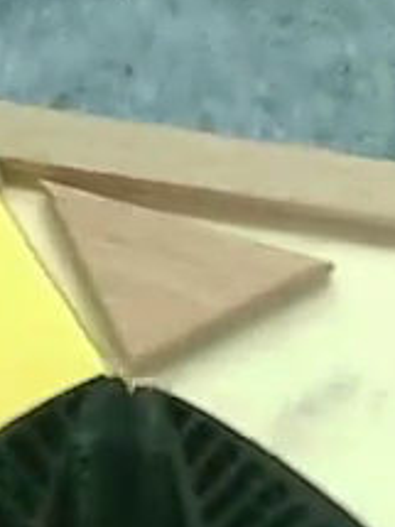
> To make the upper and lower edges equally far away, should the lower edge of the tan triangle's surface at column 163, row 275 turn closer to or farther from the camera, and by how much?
Turn it 12 deg farther from the camera
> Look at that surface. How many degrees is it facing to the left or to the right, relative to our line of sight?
8 deg left
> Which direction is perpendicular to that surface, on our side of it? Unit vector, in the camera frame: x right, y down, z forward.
(-0.10, -0.22, -0.97)
